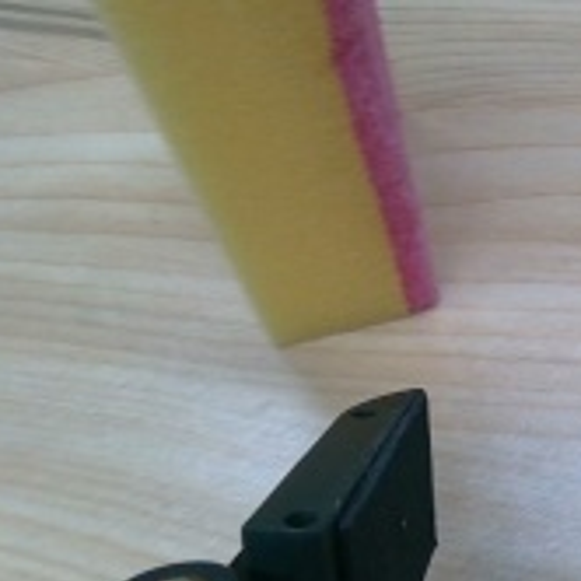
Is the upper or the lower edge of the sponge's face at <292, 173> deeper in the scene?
lower
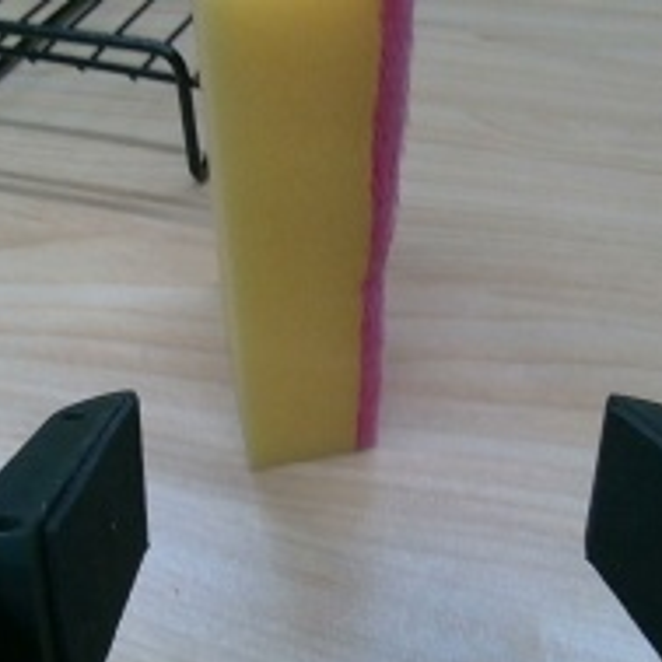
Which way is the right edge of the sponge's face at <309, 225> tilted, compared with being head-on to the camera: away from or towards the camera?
away
